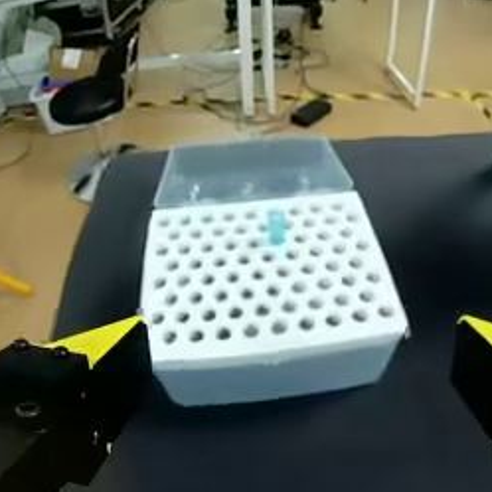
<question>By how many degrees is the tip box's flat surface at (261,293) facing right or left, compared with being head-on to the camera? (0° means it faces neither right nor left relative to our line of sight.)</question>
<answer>left by 2°</answer>
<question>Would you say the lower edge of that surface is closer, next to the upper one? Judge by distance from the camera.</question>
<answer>yep</answer>
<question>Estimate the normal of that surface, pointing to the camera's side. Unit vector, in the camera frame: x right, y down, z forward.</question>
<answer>x=-0.05, y=-0.66, z=-0.75</answer>
